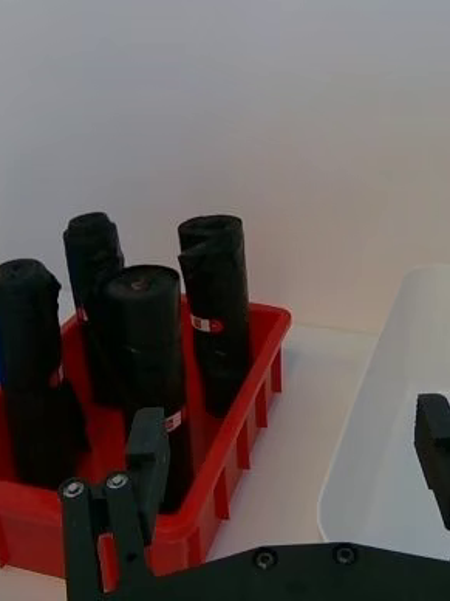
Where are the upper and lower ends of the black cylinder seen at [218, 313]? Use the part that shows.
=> [207, 216] and [229, 415]
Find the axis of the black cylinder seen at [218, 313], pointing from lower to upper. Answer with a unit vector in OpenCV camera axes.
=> [-0.09, -0.88, -0.47]
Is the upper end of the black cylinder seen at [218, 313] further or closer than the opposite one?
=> Closer
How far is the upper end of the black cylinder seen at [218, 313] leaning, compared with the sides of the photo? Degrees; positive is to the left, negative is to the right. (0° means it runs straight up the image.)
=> 6
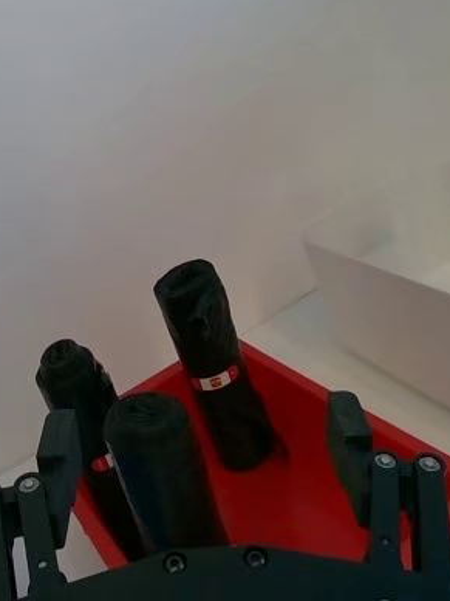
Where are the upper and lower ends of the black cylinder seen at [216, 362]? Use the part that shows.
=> [180, 265] and [254, 466]
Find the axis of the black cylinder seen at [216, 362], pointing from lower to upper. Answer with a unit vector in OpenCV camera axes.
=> [-0.28, -0.82, -0.50]
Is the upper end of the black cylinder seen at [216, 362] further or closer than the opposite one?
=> Closer
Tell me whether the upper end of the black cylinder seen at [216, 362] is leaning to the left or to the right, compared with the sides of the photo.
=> To the left
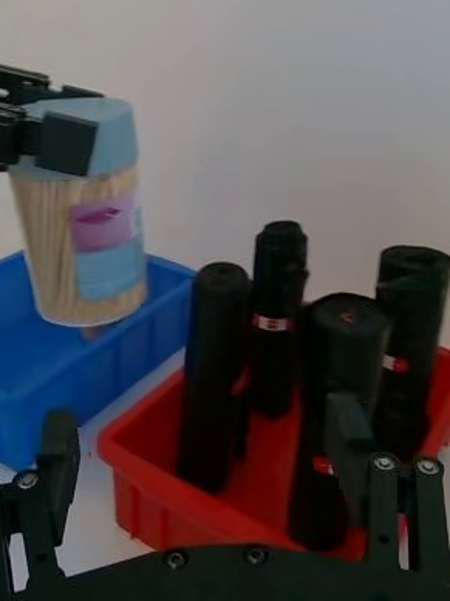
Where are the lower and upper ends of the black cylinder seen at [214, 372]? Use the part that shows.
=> [205, 491] and [222, 262]
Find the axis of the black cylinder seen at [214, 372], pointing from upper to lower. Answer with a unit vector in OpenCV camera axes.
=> [-0.07, 0.85, 0.53]
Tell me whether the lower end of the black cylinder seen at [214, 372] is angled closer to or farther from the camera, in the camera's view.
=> Farther from the camera
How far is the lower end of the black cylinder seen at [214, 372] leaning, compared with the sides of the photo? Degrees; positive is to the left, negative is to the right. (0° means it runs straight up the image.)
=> 4
